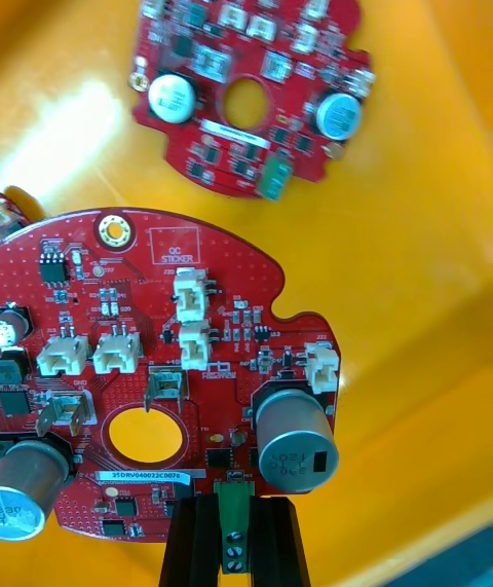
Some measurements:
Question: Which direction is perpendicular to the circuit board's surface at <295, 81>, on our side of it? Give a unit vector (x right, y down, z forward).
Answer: (0.04, 0.48, -0.88)

